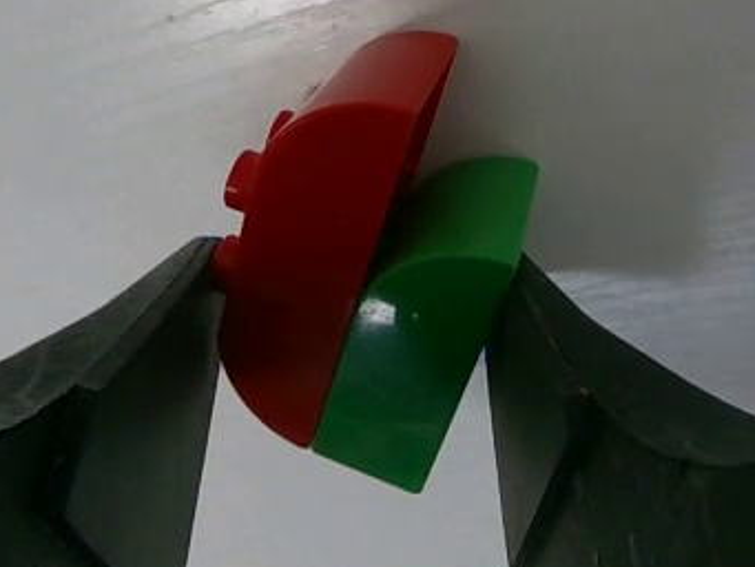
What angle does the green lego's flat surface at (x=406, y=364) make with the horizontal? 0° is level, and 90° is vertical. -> 6 degrees
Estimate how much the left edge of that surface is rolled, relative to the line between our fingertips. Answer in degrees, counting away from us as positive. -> 9
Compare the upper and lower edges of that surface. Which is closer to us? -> upper
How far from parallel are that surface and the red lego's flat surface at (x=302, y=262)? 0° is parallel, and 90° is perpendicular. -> 2 degrees
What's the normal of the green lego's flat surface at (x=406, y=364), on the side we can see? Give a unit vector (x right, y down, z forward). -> x=-0.17, y=0.53, z=-0.83
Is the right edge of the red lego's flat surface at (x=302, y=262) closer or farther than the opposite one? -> closer
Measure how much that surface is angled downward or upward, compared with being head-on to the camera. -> 30 degrees down
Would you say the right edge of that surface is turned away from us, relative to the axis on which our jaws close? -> no
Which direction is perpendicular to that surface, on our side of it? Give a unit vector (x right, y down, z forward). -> x=-0.20, y=0.50, z=-0.84
